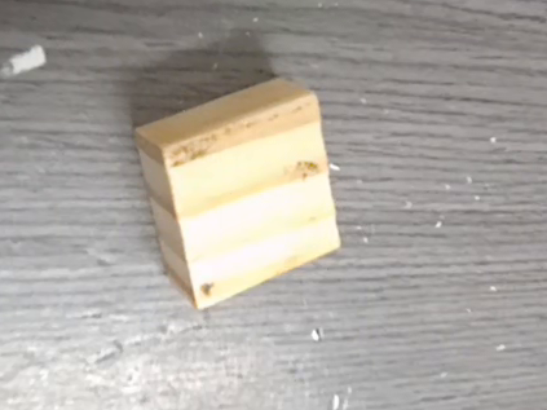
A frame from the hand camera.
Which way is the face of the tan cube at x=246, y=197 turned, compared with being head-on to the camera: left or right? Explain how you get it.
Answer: Normal (right, down, forward): x=0.48, y=0.26, z=-0.83
Result: right
